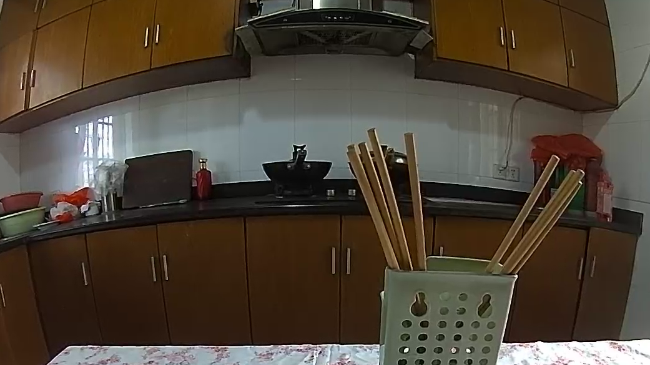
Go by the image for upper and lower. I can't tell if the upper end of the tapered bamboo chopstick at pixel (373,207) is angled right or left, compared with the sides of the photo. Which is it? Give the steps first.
Ends: upper (349,145); lower (395,270)
Result: left

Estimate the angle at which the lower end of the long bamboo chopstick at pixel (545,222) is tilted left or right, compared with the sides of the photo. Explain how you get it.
Ends: lower (507,274); upper (581,169)
Result: 35° left

